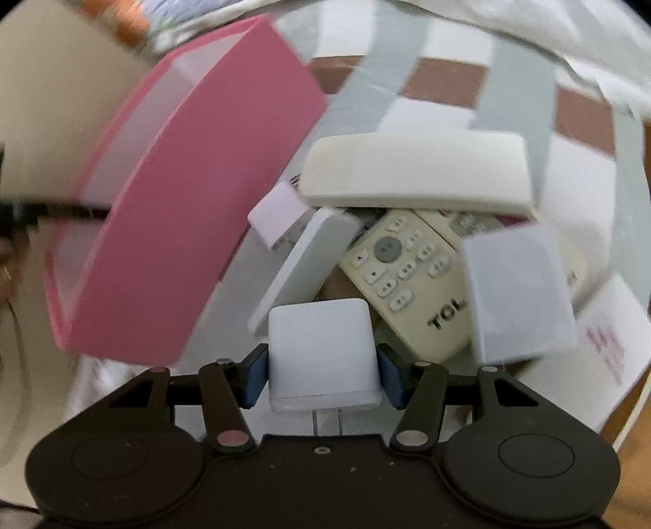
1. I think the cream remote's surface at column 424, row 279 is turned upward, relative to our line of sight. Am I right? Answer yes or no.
yes
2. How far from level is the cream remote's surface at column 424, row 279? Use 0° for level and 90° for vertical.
2 degrees
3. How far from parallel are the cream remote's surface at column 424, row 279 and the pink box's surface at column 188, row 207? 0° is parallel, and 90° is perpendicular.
90 degrees
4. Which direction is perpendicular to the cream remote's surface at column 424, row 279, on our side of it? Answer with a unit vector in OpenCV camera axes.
x=-0.43, y=-0.27, z=-0.86
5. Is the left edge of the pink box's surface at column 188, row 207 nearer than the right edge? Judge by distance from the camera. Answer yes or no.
yes
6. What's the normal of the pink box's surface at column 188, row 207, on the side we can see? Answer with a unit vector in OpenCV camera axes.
x=0.79, y=0.35, z=-0.51
